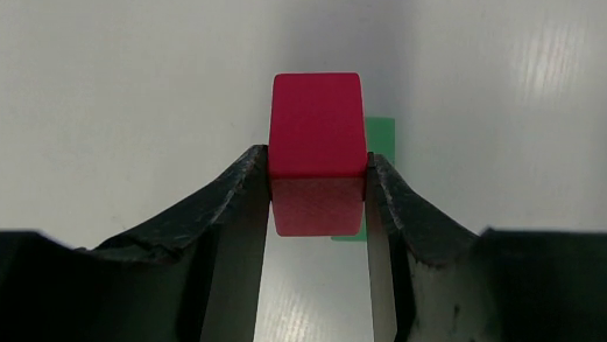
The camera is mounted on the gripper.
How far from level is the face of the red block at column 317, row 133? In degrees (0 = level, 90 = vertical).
36 degrees
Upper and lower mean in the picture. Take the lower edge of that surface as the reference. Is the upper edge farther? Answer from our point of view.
yes
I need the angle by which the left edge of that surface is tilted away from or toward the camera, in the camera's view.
away from the camera by 2 degrees
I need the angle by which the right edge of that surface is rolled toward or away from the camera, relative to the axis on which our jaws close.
0 degrees
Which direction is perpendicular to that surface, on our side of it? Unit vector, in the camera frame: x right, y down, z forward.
[-0.05, -0.58, -0.81]
